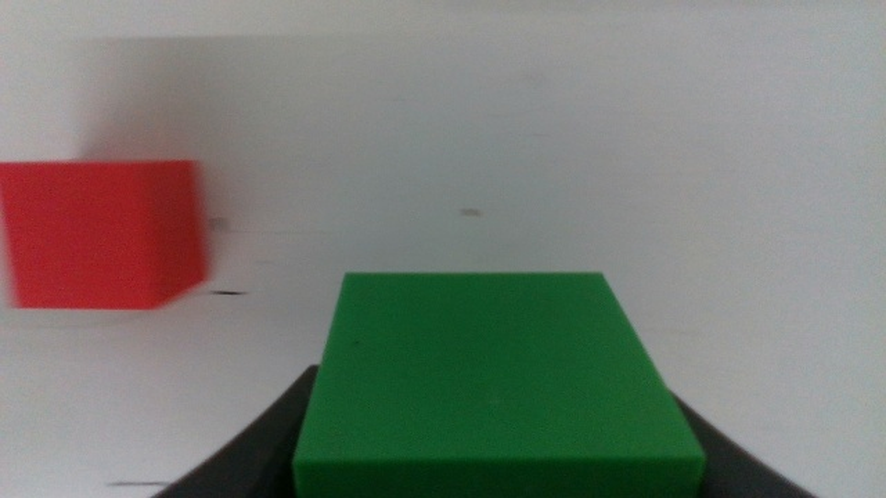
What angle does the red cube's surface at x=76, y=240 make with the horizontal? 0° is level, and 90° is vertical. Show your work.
Normal (right, down, forward): [0.08, 0.20, -0.98]
Up: [-0.01, 0.12, -0.99]
Result: 7°

